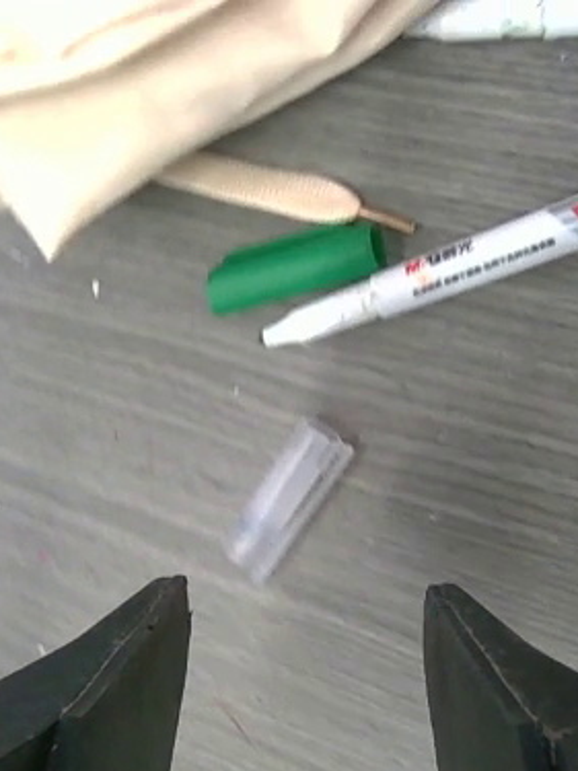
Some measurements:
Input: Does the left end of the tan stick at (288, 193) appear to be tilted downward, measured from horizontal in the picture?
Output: no
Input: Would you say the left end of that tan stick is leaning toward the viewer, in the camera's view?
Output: no
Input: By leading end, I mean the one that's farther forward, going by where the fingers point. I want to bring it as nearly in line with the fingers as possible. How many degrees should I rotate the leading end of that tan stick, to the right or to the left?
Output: turn it 64 deg right
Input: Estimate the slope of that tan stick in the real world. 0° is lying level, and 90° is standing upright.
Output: 1 deg
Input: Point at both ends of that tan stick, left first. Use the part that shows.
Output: (157, 163) and (415, 223)
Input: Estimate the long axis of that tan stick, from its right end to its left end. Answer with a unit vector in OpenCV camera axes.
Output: x=-0.89, y=-0.27, z=0.36
